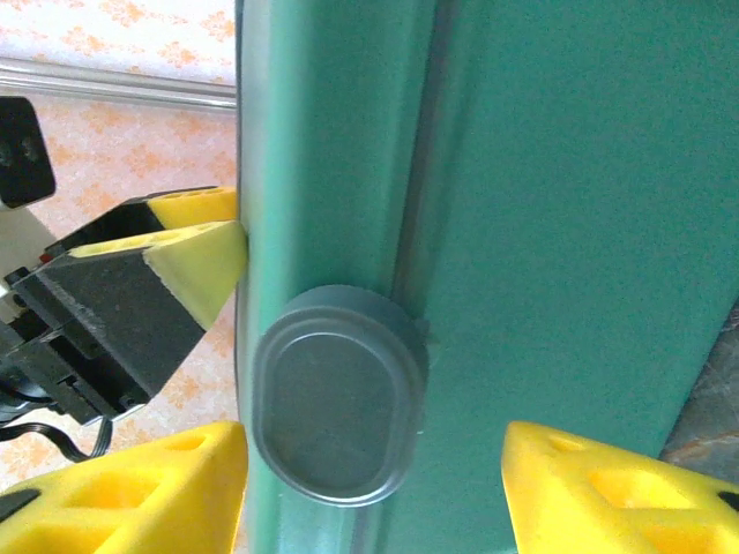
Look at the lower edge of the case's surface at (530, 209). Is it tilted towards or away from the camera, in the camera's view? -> Away.
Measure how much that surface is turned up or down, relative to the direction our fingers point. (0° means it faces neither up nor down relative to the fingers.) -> 3° up.
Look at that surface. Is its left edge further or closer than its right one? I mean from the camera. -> Closer.
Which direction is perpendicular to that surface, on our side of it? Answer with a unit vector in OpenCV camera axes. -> (0.34, 0.38, -0.86)
